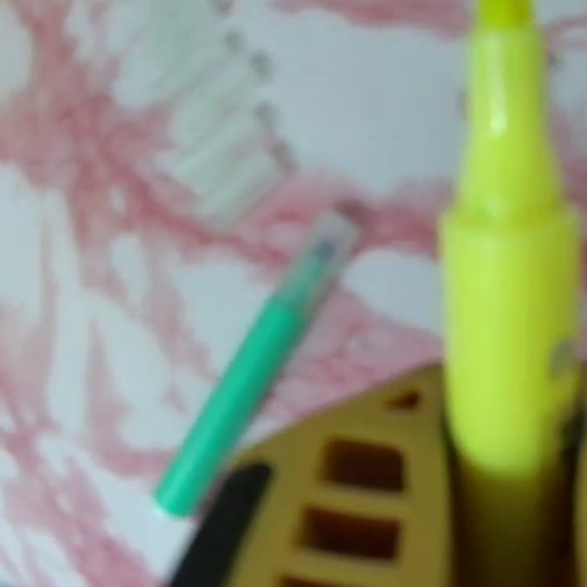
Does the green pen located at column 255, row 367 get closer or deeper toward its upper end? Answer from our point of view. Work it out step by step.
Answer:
Ends: upper column 348, row 215; lower column 170, row 514
Axis, lower to upper (right, down, forward): x=0.53, y=-0.84, z=-0.10
Result: Closer
